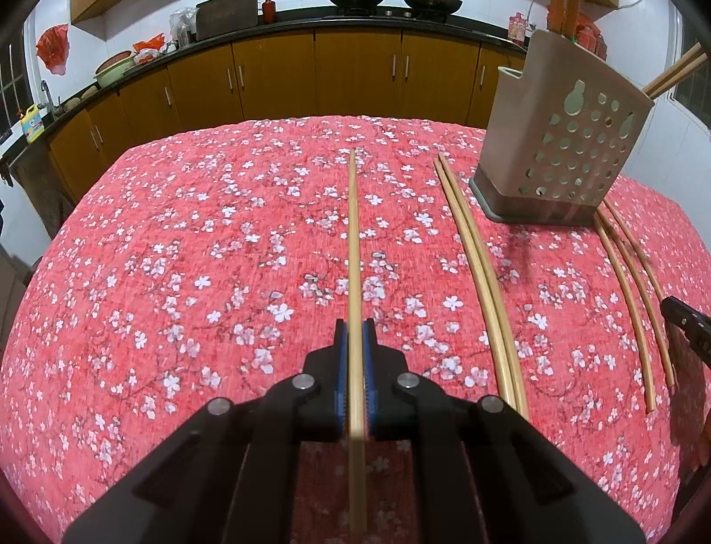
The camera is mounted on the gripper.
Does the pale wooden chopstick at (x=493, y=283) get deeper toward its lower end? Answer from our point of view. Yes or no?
No.
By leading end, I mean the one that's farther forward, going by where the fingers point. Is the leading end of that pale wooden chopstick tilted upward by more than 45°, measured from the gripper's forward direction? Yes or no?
No.
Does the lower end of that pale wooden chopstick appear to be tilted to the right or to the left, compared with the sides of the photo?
To the right.
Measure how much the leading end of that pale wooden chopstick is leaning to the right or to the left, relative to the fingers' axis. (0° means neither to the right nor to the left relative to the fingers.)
1° to the right.
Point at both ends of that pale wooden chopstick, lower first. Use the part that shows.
(x=523, y=420) and (x=439, y=152)
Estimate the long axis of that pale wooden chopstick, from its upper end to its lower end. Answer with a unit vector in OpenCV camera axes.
(0.00, 0.80, -0.60)
